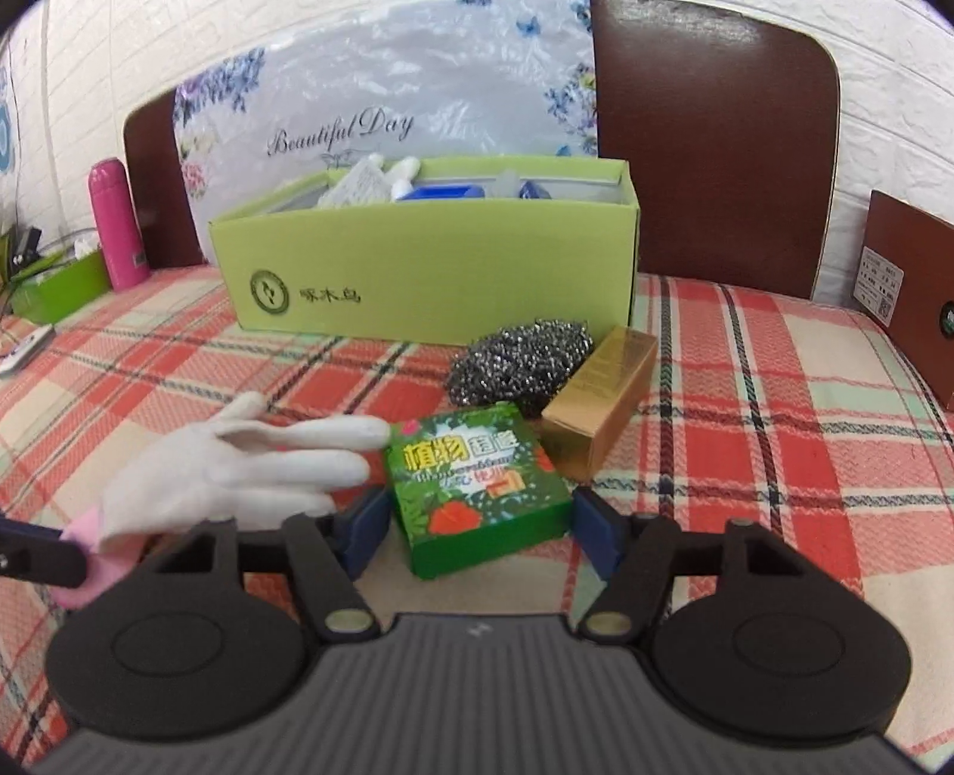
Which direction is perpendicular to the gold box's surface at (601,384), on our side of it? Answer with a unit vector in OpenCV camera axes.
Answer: (-0.03, -0.77, -0.64)
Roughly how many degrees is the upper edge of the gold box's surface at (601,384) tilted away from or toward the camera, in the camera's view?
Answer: 52° away
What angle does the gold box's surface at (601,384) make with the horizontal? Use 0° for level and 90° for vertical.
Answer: 3°
